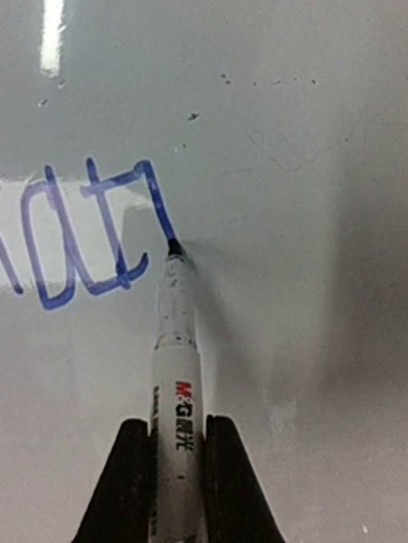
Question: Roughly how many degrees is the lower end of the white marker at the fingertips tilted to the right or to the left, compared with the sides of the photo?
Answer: 1 deg to the right

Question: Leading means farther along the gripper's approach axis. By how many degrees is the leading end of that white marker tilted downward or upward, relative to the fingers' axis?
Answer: 2 deg downward

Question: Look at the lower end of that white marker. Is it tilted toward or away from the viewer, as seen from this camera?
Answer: Toward the viewer

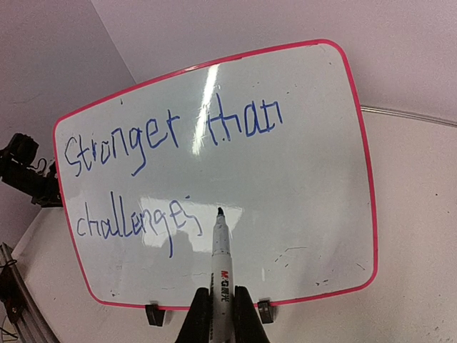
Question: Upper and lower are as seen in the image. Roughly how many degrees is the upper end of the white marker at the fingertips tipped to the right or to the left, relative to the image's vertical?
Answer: 1 deg to the left

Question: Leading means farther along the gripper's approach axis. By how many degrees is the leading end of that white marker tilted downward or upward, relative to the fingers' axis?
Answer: 4 deg upward

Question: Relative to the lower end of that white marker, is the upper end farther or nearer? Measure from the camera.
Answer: Farther

